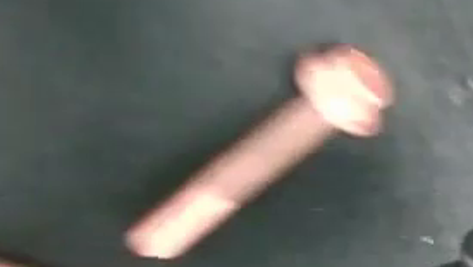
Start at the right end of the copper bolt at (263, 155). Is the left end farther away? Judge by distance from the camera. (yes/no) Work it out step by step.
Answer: Ends: left (137, 255); right (378, 64)
Axis, right to left (right, down, forward): x=-0.63, y=0.56, z=0.54
Result: yes
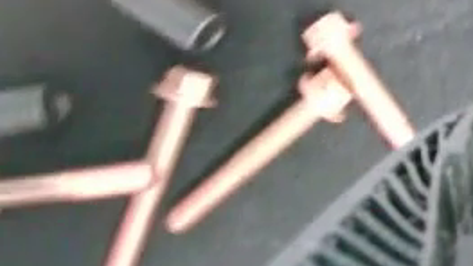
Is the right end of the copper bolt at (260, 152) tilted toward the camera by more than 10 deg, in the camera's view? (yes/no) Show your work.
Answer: Ends: right (341, 81); left (170, 229)
Axis, left to right (right, down, forward): x=0.69, y=-0.63, z=-0.36
Result: yes
